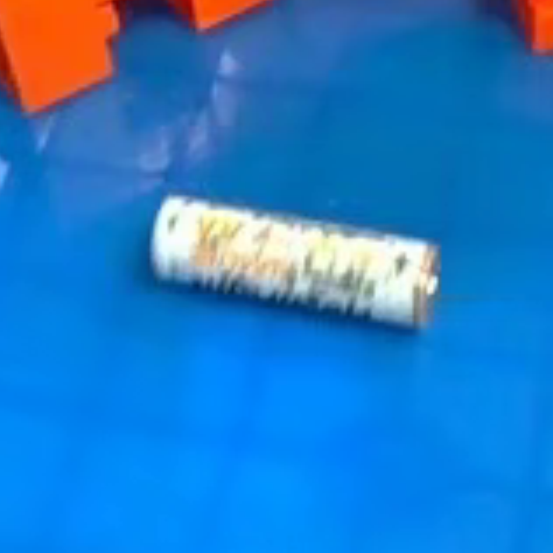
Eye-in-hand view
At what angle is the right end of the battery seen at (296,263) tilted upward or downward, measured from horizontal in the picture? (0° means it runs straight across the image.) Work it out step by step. Ends: right (436,290); left (153,236)
Result: 11° downward
